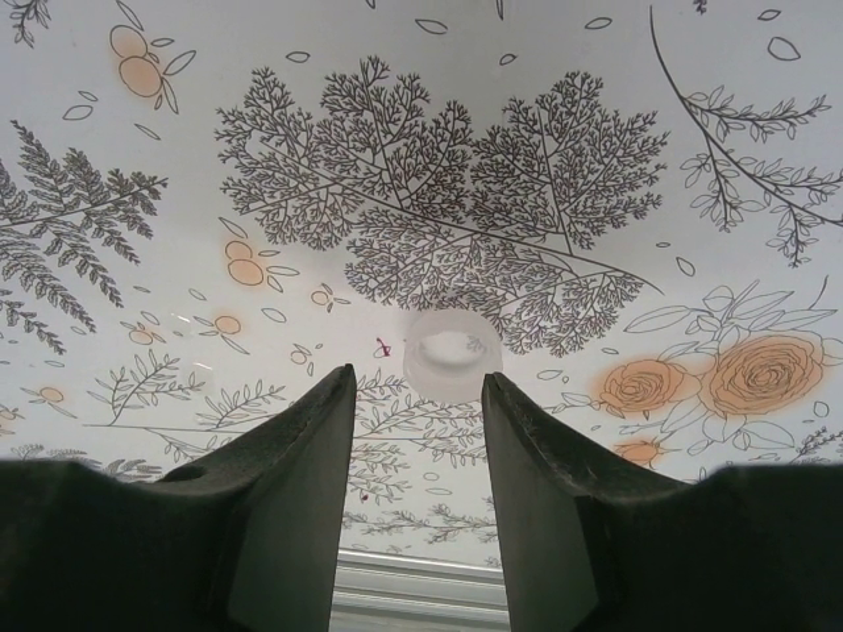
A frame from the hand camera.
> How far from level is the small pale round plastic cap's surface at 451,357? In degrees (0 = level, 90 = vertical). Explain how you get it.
Normal (right, down, forward): x=-0.06, y=0.60, z=-0.80
Up: x=-0.05, y=0.61, z=-0.79
Result: 0 degrees
